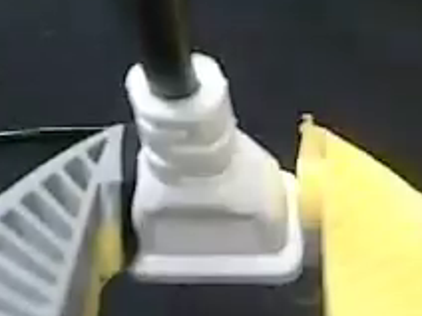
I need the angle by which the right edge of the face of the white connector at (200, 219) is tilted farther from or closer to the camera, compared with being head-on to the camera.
2 degrees closer to the camera
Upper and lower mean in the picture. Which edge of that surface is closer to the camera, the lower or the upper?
the upper edge
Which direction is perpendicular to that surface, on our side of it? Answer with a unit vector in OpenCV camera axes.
x=-0.02, y=0.57, z=-0.82
